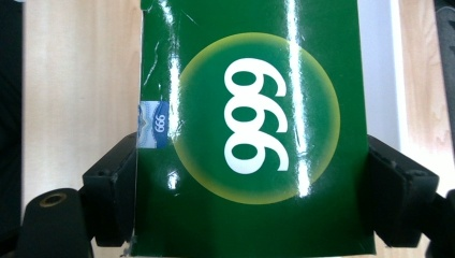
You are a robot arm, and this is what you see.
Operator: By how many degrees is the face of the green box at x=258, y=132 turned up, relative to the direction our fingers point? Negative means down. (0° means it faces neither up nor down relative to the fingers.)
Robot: 22
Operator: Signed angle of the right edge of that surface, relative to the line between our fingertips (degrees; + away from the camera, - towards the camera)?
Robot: 1
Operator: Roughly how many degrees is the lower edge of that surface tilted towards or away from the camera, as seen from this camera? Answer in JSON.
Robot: {"direction": "towards", "degrees": 3}
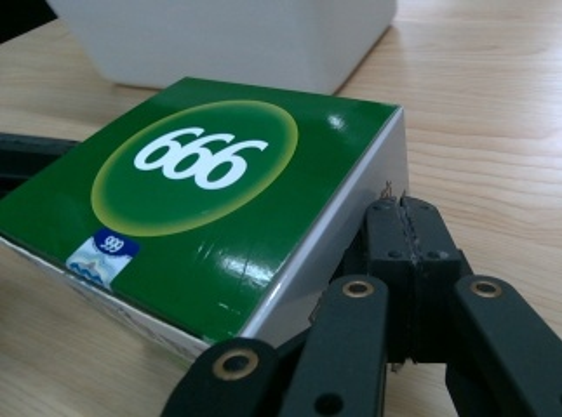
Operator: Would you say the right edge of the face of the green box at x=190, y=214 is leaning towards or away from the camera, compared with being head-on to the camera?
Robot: towards
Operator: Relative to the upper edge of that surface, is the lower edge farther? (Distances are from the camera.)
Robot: no
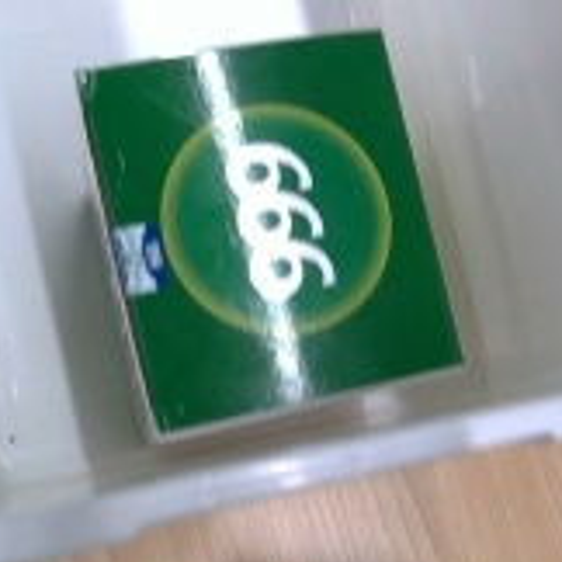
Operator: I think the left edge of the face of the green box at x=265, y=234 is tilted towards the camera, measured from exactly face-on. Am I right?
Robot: yes
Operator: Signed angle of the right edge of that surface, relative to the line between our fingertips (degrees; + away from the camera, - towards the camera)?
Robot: 7
